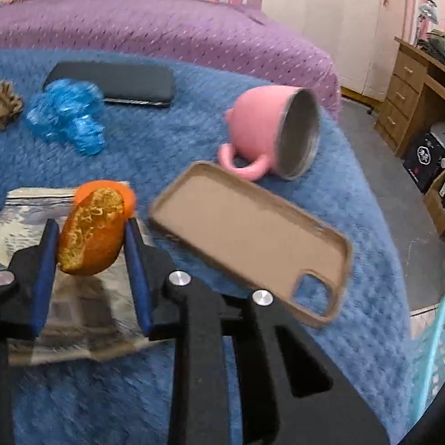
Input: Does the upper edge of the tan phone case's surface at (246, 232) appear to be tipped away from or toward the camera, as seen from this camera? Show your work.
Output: Normal (right, down, forward): x=0.26, y=-0.61, z=-0.75
Result: Away from the camera.
